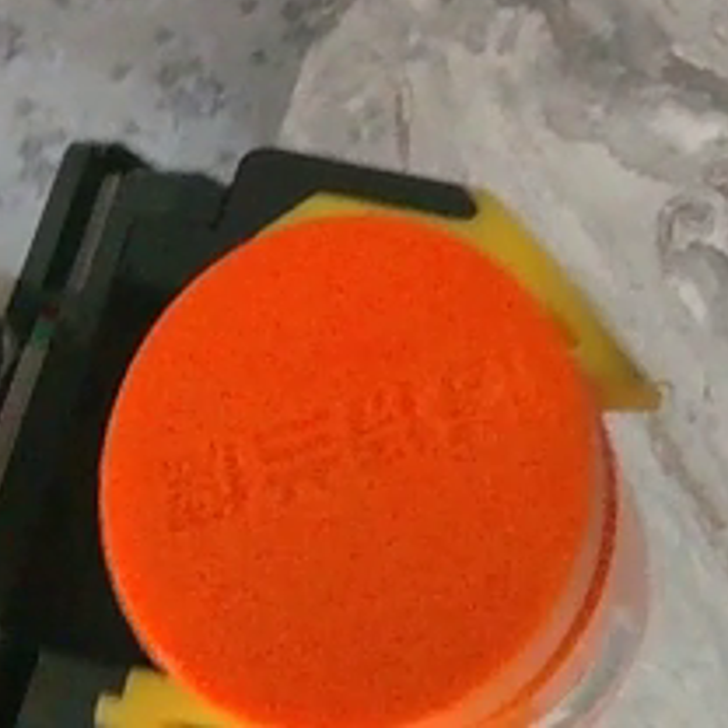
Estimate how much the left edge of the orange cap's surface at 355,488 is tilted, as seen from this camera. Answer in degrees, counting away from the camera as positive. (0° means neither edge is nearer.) 10
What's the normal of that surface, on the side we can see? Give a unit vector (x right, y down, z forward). (-0.17, -0.19, -0.97)
